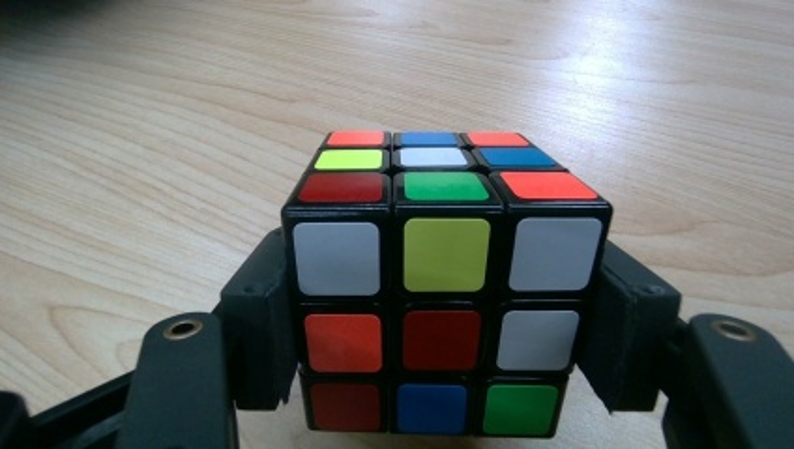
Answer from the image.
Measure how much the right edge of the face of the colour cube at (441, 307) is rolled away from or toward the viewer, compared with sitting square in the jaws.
0 deg

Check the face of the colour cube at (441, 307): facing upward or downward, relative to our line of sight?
downward

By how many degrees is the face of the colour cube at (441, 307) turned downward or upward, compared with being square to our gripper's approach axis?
downward by 2 deg

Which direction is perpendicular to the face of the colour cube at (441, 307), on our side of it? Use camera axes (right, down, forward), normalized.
(0.01, 0.34, -0.94)

